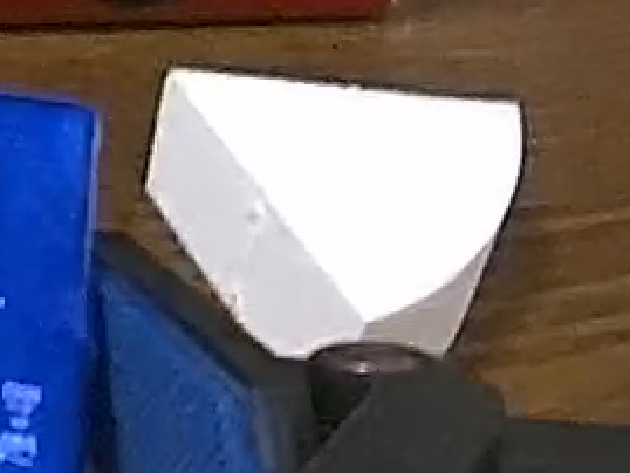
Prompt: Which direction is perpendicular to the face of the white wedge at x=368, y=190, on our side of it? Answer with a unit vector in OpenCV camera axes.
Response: [0.21, -0.70, -0.69]

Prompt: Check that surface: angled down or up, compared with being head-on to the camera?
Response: up

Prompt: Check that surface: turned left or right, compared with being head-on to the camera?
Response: right

